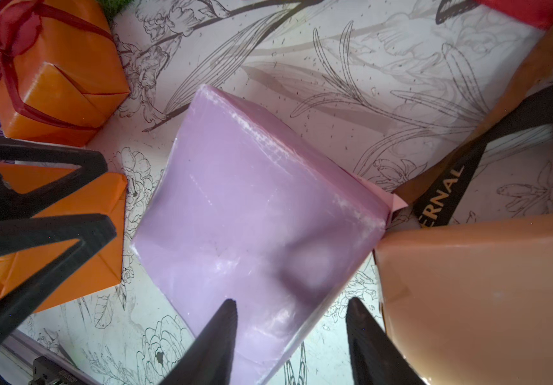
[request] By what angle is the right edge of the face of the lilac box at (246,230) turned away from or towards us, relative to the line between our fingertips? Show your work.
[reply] Normal (right, down, forward): (-0.45, 0.04, -0.89)
Line between the fingertips: (1.00, 0.01, -0.07)
Result: Towards by 23°
